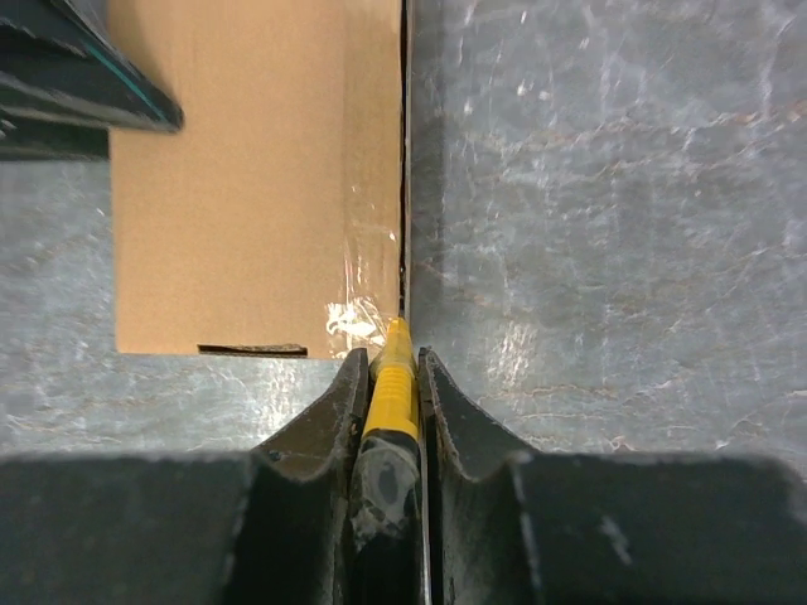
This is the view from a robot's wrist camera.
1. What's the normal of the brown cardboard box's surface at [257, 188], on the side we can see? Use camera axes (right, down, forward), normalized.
(-0.11, 0.05, -0.99)
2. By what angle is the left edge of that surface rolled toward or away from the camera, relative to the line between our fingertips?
Away by 7°.
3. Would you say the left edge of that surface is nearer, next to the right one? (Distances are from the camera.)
No.
